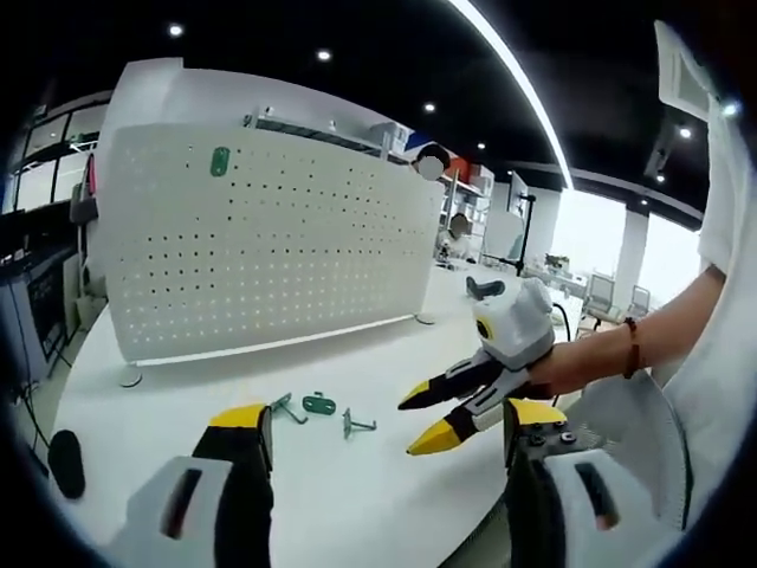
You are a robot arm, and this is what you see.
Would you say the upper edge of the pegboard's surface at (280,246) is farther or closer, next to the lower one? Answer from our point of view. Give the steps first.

Normal (right, down, forward): [0.64, 0.30, -0.71]
Result: closer

